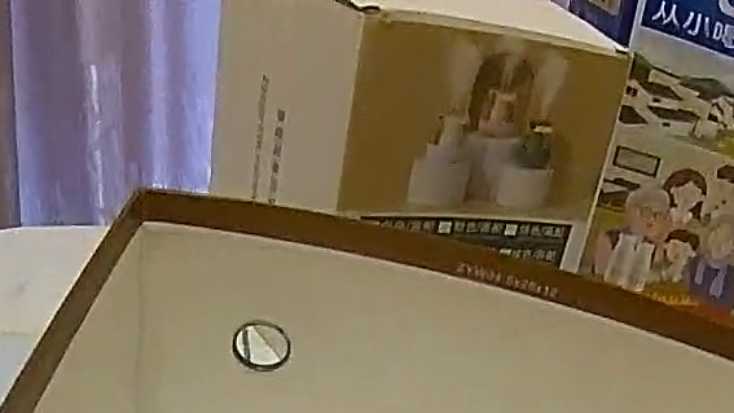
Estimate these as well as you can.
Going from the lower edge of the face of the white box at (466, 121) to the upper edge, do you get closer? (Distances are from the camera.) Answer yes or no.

Yes

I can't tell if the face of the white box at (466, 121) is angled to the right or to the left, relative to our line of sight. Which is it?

To the right

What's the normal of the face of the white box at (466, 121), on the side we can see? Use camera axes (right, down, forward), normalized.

(0.44, 0.40, -0.80)

